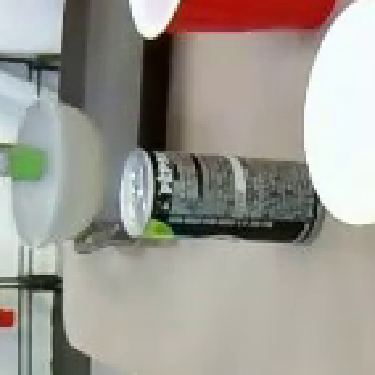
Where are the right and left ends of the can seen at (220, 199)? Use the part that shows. (321, 200) and (119, 200)
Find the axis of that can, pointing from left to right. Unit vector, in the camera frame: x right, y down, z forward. [0.93, 0.01, 0.36]
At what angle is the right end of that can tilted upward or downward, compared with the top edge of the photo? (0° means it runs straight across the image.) 0°
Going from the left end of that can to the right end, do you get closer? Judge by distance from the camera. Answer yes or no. no
